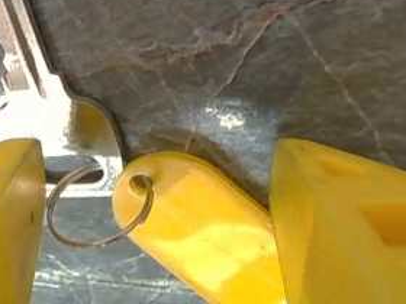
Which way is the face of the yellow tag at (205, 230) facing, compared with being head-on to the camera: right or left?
Left
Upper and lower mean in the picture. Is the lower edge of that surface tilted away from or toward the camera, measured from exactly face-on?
Away
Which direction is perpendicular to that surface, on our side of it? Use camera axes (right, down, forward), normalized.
(-0.15, 0.56, -0.82)
